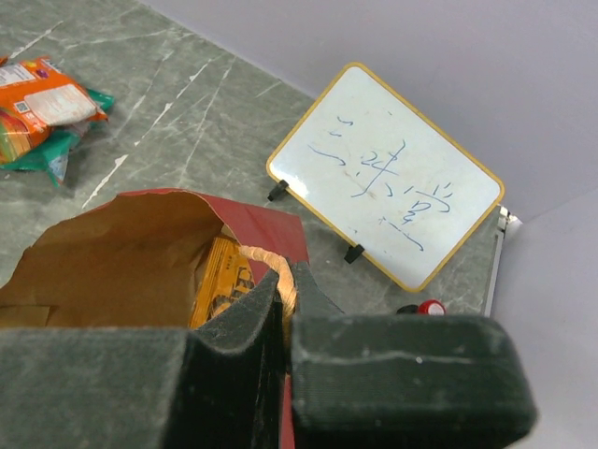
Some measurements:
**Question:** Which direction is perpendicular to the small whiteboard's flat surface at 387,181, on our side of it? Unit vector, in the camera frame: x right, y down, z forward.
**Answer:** x=-0.06, y=0.05, z=-1.00

